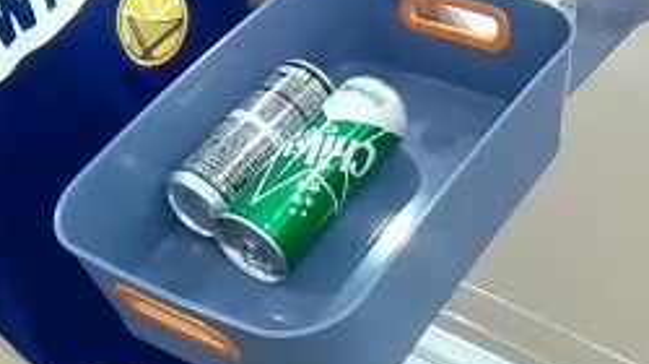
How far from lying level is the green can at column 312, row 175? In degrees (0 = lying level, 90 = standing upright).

3°

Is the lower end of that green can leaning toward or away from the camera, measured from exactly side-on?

toward

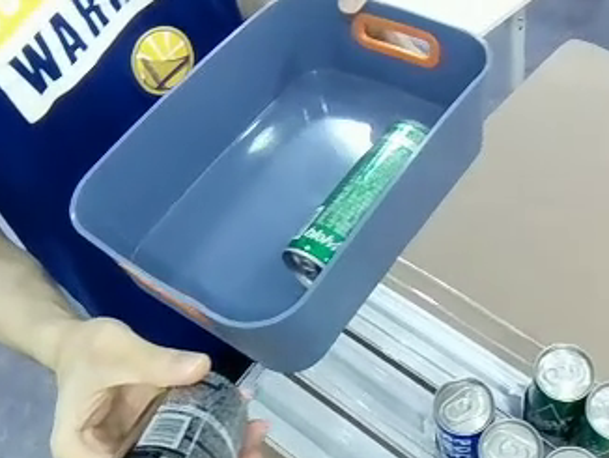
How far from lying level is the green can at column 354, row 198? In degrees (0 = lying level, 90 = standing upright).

3°

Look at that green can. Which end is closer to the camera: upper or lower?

lower

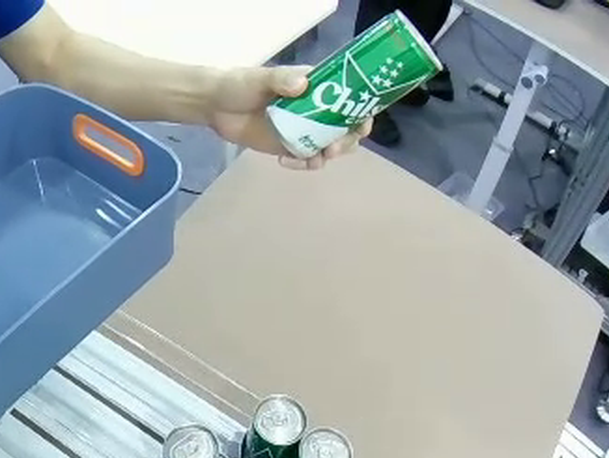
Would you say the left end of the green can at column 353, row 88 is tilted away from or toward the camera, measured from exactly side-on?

away

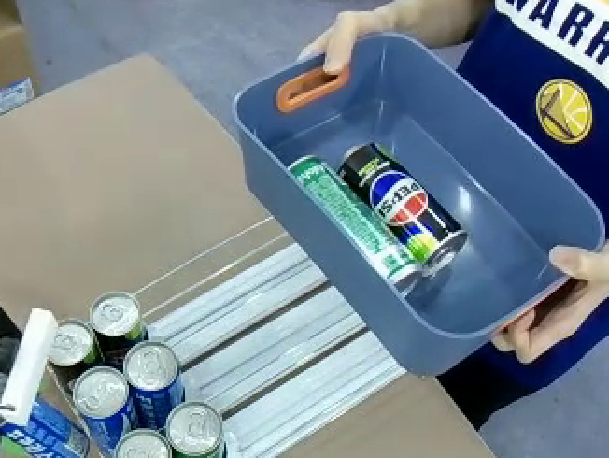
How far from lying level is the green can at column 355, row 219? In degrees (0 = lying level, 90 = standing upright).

1°

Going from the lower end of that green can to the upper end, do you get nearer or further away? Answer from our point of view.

further away

